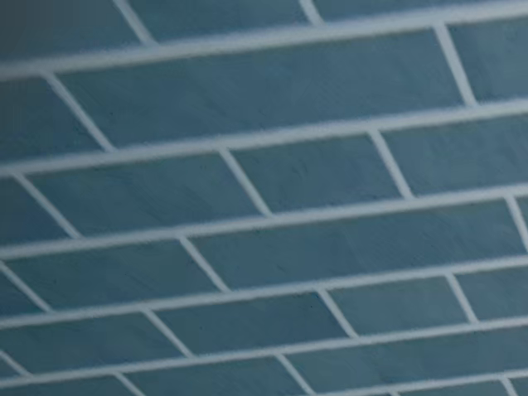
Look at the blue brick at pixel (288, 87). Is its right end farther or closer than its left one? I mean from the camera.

closer

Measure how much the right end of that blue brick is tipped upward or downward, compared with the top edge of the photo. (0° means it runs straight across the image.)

up by 9°

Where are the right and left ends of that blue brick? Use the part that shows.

(446, 61) and (90, 118)

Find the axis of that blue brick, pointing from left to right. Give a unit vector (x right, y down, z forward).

x=0.75, y=-0.27, z=-0.60

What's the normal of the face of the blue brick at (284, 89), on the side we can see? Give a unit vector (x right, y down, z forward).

x=-0.48, y=0.41, z=-0.78

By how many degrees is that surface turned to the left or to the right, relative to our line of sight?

left by 29°

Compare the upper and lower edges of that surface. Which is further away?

lower

